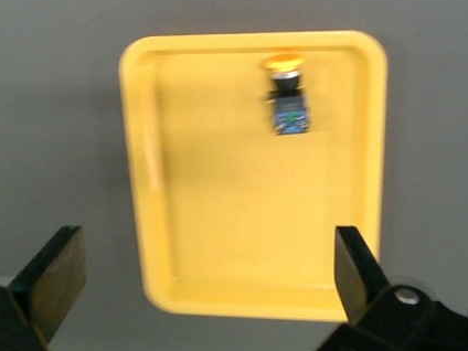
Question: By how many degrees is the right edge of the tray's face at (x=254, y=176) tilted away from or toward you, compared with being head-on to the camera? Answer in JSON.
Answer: {"direction": "toward", "degrees": 4}

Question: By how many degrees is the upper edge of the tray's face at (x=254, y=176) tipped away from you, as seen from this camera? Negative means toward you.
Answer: -26

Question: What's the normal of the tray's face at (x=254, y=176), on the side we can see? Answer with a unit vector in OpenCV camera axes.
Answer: x=-0.11, y=0.43, z=-0.90

